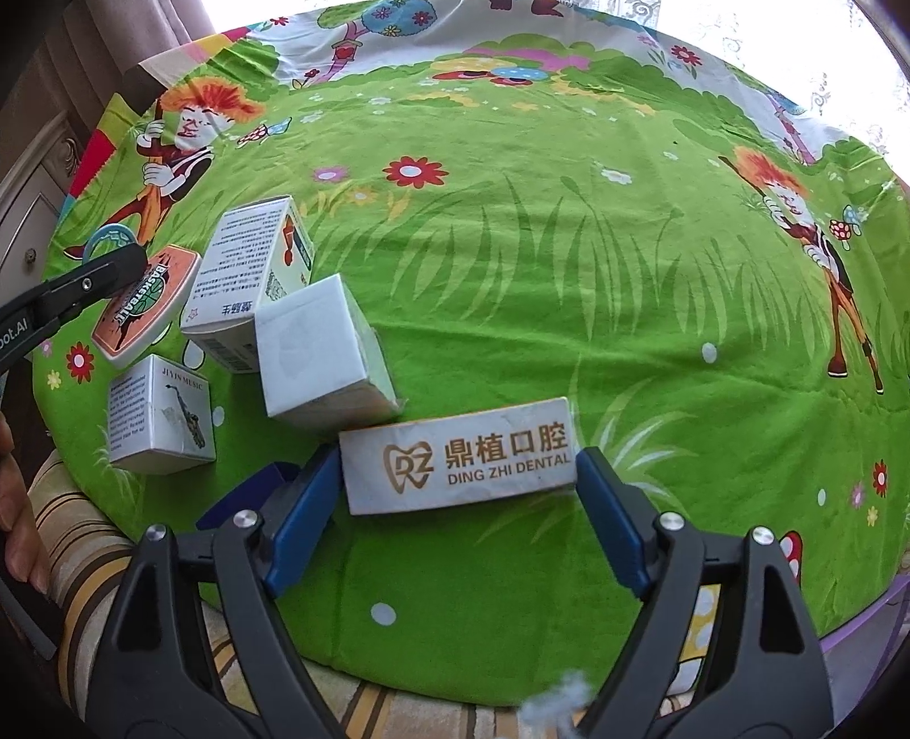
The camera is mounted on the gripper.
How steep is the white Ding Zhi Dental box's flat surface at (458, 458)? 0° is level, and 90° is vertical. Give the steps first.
Normal (right, down, forward): (-0.04, -0.21, -0.98)
Up: (-0.05, -0.36, -0.93)
Result: 9 degrees.
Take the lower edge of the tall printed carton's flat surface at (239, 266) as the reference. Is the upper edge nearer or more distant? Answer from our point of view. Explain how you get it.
Normal (right, down, forward): (-0.01, -0.39, -0.92)
Result: More distant.
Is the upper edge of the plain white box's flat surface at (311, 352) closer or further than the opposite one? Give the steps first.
Normal (right, down, forward): (-0.05, -0.35, -0.93)
Result: Further.
